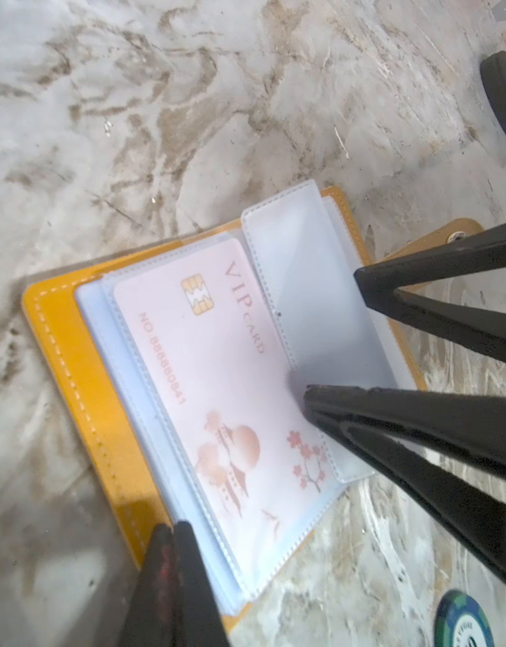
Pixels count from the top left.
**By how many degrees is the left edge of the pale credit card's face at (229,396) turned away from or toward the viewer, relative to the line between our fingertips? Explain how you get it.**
Normal (right, down, forward): [0.66, -0.26, -0.71]
Line between the fingertips: [0.97, 0.00, 0.23]
Result: 29° toward the viewer.

